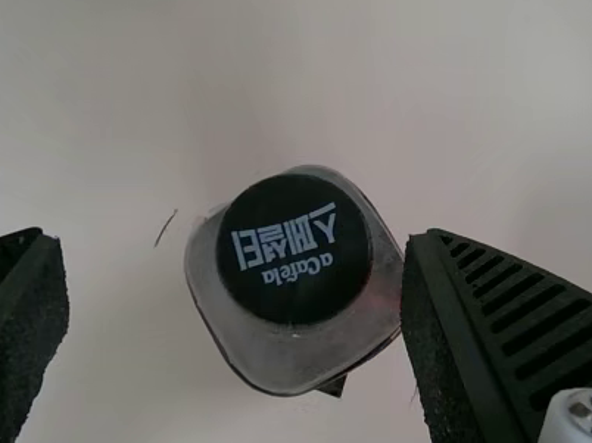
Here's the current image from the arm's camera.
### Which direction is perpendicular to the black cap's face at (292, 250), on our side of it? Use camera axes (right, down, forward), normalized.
x=-0.01, y=-0.23, z=-0.97

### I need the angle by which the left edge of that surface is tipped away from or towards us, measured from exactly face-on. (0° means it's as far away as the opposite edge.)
1° away

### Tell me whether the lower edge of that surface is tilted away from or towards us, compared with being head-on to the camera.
Towards

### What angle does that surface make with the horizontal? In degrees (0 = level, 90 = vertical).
1°

